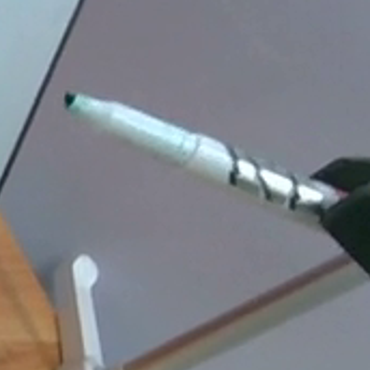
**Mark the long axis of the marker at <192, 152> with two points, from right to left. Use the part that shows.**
<333, 212> and <65, 98>

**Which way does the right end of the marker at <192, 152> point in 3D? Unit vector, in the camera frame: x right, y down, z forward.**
[0.85, 0.41, 0.33]

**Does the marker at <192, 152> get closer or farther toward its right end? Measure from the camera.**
farther

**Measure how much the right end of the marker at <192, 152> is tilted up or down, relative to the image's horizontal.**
23 degrees down

